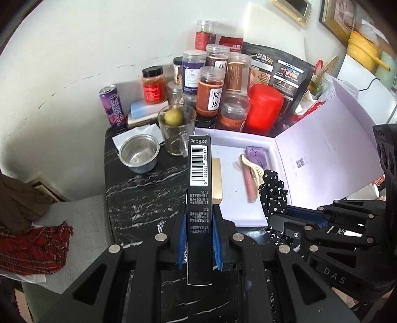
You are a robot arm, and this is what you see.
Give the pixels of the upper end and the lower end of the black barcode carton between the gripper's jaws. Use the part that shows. [199, 135] and [200, 285]
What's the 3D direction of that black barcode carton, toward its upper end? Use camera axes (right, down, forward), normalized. x=0.00, y=-0.97, z=0.25
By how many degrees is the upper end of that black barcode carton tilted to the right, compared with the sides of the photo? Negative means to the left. 0
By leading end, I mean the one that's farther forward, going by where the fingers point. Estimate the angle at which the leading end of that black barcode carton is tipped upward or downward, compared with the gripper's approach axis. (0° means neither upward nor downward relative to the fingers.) 63 degrees upward
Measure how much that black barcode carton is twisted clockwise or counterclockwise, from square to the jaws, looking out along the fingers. 0 degrees
